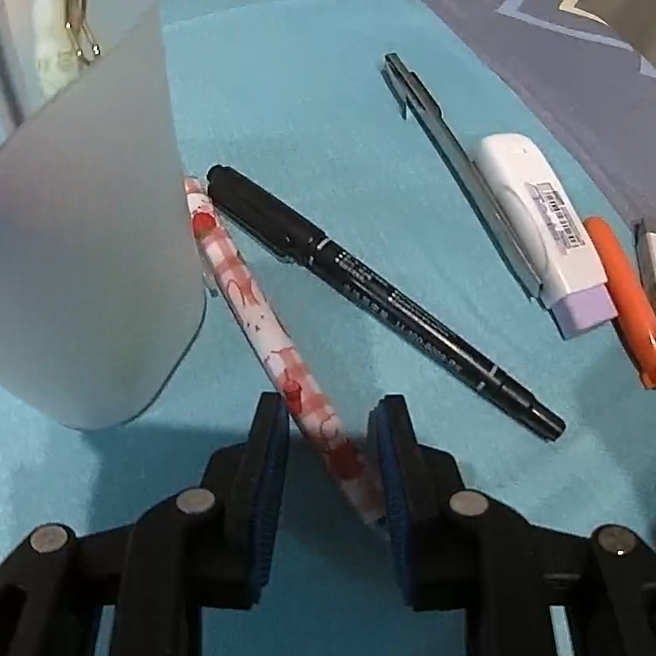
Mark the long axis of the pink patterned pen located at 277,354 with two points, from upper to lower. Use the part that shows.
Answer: 180,182 and 383,520
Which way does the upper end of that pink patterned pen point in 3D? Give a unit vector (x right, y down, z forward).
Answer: [-0.52, -0.80, 0.30]
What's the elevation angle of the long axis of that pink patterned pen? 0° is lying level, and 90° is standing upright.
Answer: 1°
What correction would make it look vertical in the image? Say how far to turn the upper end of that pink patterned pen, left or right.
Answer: turn it 31° right
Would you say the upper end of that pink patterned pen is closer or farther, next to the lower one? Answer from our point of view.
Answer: farther
